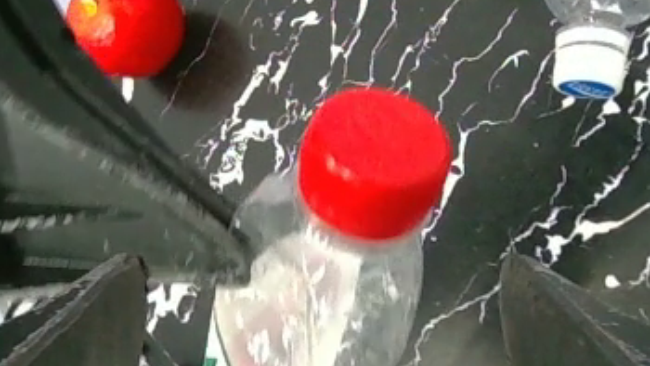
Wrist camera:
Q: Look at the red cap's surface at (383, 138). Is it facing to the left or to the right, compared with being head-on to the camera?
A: To the right.
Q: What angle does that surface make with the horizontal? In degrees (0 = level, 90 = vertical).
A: 49°.
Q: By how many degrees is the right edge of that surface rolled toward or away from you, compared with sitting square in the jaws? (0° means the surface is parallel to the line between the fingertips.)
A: Away from me by 11°.
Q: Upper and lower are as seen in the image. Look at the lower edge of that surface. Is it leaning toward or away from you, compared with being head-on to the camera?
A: Toward me.
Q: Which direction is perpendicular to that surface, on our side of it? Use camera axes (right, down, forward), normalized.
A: [0.17, -0.64, -0.75]
